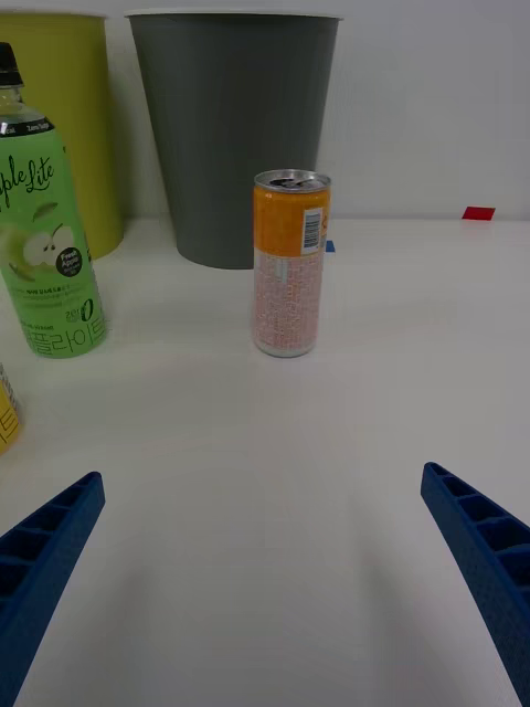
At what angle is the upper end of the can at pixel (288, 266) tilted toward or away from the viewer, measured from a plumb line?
toward by 1 degree
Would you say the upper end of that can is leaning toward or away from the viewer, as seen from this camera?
toward
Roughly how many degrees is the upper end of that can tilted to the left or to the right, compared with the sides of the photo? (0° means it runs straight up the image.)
right by 2 degrees
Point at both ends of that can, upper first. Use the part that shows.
(292, 169) and (285, 356)
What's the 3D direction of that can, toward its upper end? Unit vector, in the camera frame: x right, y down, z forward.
[0.00, -0.80, -0.60]
